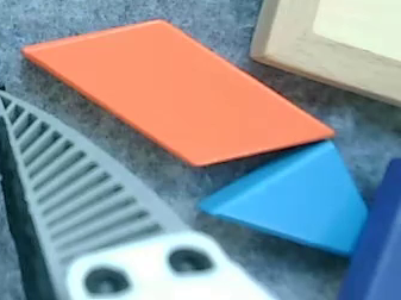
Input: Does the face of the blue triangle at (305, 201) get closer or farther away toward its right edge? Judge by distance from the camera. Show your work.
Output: Normal (right, down, forward): [0.33, 0.06, -0.94]
Result: farther away
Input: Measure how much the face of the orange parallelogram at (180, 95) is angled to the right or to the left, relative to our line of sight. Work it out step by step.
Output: Normal (right, down, forward): [0.32, 0.15, -0.93]
Result: to the right by 17 degrees
